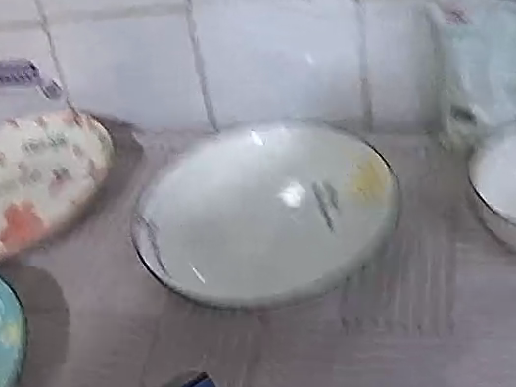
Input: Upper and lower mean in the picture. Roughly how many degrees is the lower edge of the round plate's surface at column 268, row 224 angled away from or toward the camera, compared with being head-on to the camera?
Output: 48 degrees toward the camera
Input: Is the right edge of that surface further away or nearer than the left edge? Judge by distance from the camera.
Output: nearer
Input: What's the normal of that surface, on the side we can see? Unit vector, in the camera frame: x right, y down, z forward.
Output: [-0.18, -0.76, -0.63]
